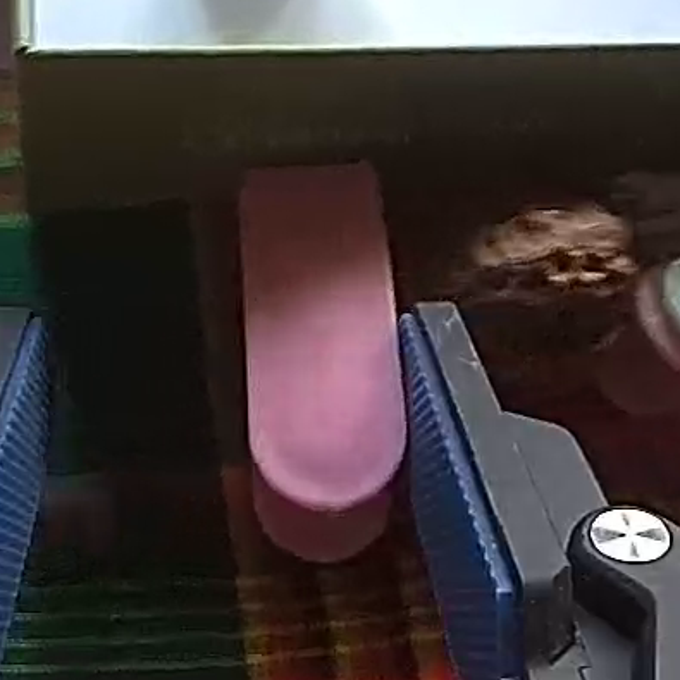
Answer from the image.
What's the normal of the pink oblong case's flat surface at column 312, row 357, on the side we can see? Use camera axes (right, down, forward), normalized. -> (0.06, -0.53, -0.85)
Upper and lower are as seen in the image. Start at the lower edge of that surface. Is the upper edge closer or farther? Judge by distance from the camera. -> Farther
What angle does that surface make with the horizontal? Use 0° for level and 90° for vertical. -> 12 degrees
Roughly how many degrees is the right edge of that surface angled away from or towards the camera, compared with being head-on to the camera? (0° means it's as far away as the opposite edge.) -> Away by 3 degrees
